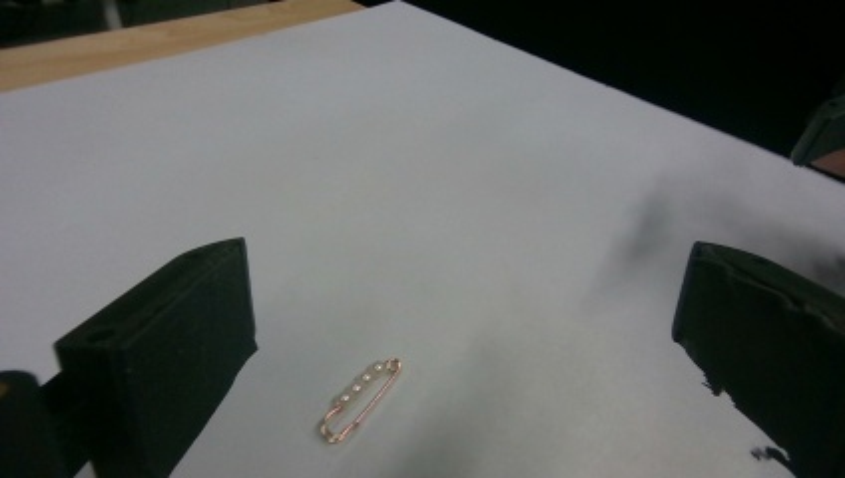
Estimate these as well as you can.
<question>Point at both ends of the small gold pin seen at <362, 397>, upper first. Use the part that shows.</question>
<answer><396, 358> and <325, 438></answer>
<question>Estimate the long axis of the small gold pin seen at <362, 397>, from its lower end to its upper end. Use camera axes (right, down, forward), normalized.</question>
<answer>x=0.55, y=-0.48, z=0.68</answer>
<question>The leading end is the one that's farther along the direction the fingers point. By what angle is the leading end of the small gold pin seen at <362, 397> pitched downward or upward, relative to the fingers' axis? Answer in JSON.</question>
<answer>{"direction": "up", "degrees": 17}</answer>
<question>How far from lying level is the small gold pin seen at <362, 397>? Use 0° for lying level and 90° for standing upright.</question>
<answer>1°.</answer>
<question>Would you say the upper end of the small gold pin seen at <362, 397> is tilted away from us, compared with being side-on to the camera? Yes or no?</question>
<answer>Yes.</answer>
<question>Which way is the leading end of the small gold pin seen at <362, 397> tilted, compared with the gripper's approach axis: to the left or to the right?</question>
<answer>Right.</answer>
